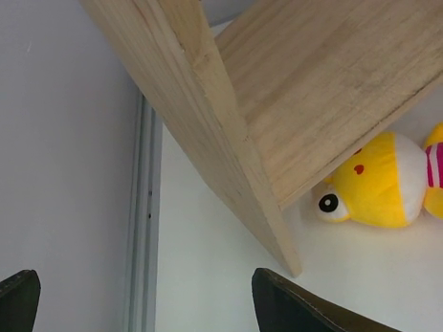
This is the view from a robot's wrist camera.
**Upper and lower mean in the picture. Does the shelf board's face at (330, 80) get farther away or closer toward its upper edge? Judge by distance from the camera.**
Farther away.

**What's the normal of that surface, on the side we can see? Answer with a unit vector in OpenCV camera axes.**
(-0.27, -0.48, -0.83)

